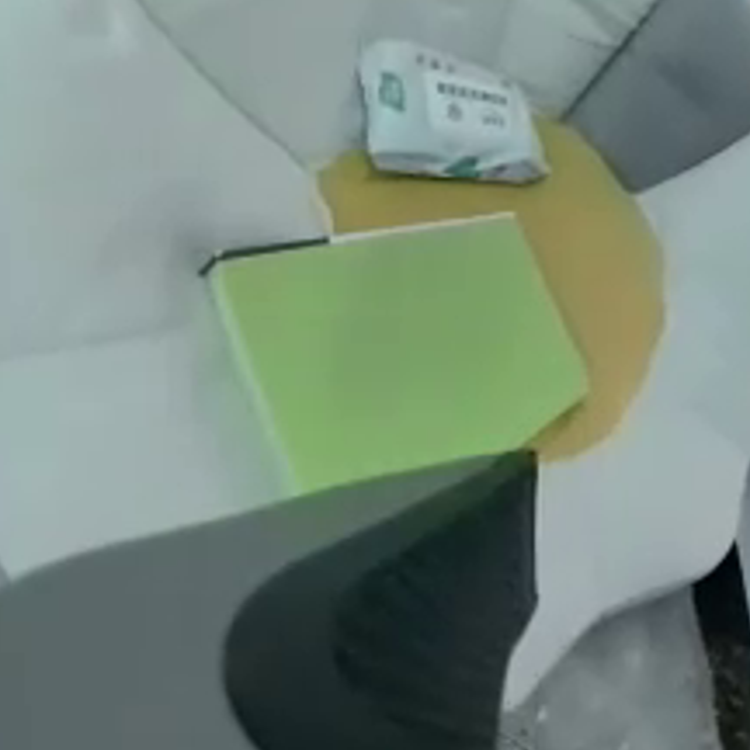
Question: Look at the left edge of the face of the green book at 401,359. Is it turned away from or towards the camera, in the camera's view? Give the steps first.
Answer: Normal (right, down, forward): [0.49, -0.19, -0.85]
Result: towards the camera

